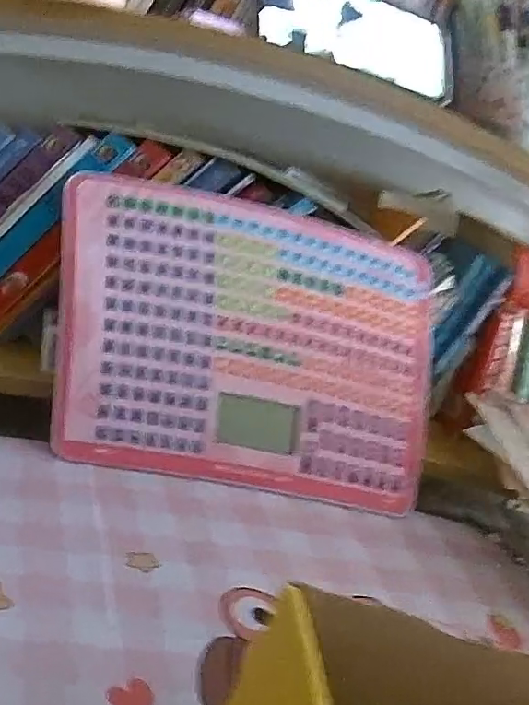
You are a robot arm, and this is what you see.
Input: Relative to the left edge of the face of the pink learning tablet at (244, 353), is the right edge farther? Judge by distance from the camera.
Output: yes
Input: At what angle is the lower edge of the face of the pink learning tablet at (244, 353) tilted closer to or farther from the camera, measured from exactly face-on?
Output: closer by 4°
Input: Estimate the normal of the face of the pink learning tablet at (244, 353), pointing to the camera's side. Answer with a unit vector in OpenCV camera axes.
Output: [0.38, -0.06, -0.92]
